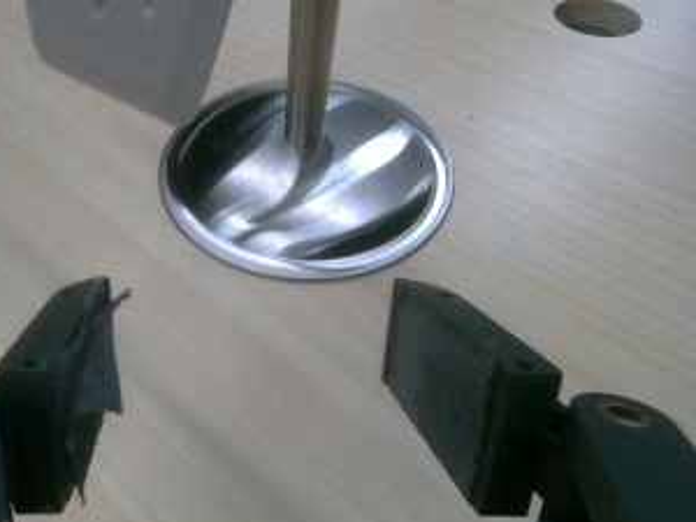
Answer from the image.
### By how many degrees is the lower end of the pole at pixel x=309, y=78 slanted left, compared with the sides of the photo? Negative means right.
6

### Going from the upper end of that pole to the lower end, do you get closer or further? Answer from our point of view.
Further.

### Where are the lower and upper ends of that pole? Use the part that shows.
x=301, y=149 and x=318, y=0

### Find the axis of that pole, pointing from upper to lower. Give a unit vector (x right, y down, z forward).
x=-0.15, y=0.54, z=0.82

